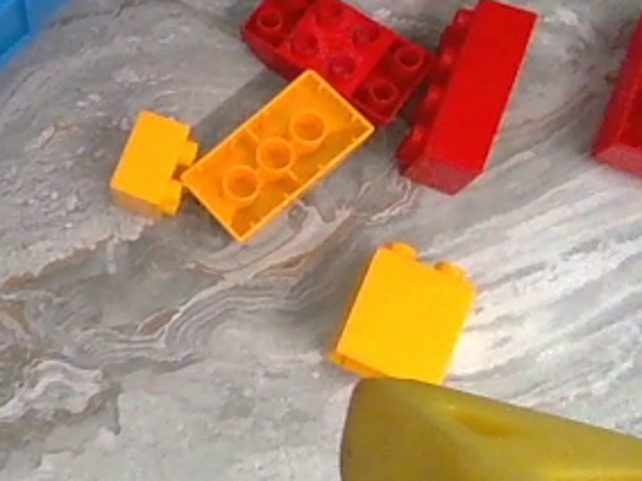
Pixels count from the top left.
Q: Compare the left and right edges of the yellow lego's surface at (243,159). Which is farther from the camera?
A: Right.
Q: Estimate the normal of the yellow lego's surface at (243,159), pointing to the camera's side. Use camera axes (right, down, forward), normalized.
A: (0.29, -0.12, -0.95)
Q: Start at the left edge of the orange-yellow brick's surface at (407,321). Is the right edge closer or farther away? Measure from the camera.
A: Farther away.
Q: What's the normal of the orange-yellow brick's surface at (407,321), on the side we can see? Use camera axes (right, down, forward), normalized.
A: (0.13, -0.18, -0.97)
